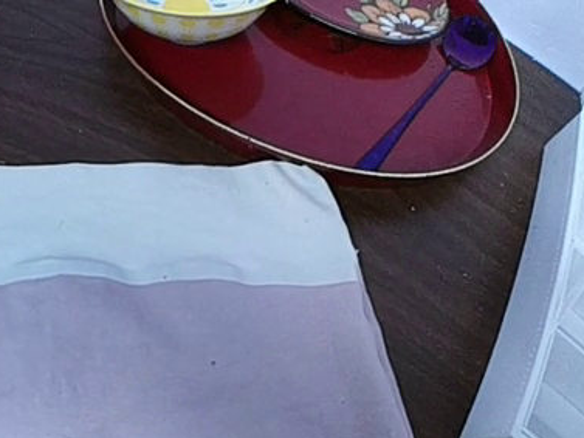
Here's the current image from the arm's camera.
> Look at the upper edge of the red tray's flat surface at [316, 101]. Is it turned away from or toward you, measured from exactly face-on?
away from me
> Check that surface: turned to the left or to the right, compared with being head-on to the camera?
to the right
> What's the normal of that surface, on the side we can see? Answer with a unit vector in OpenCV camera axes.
[0.25, -0.47, -0.85]
